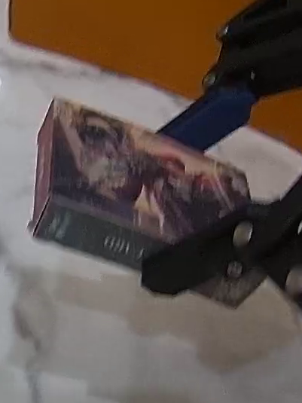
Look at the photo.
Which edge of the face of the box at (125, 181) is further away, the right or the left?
The right edge
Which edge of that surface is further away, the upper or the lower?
The upper edge
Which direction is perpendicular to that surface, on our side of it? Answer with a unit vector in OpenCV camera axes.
x=0.44, y=-0.58, z=-0.68
